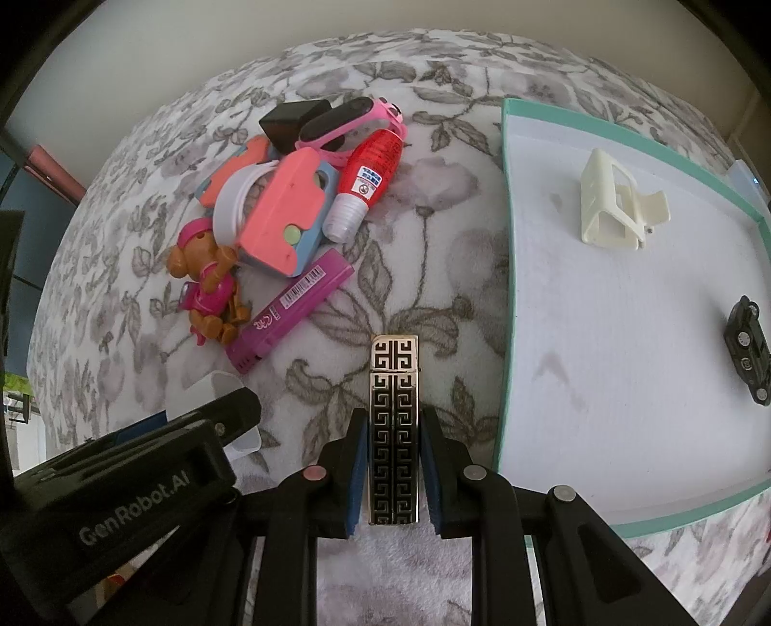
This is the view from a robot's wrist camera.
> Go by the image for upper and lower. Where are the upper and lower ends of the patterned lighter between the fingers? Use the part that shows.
<394, 335> and <393, 524>
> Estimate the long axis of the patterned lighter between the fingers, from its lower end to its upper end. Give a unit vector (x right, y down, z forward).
[0.01, -0.96, 0.27]
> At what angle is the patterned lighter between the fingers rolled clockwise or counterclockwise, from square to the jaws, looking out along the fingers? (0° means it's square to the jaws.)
0 deg
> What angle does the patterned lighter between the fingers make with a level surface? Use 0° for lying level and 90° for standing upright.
3 deg
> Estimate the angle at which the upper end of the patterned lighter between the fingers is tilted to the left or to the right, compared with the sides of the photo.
0 deg
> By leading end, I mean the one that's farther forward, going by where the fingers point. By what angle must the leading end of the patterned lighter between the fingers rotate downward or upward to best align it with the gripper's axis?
Turn it down by 65 deg
